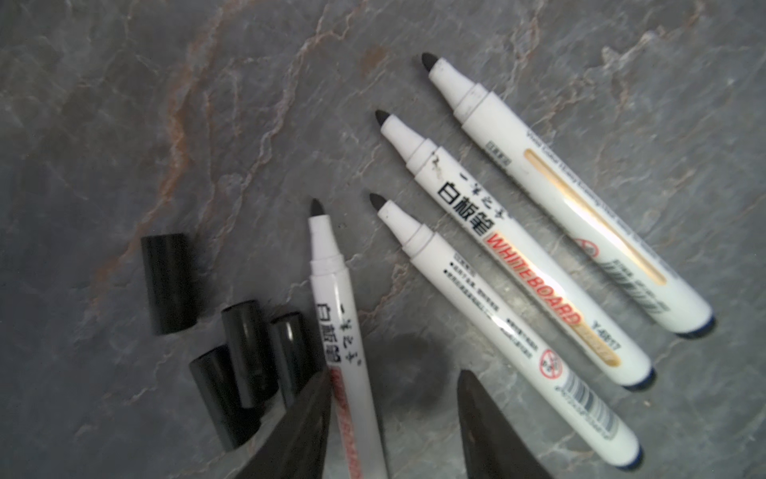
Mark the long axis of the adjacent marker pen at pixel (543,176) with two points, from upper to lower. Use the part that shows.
(422,54) and (701,336)
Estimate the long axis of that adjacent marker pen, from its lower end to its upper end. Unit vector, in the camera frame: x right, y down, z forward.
[-0.71, -0.70, 0.05]
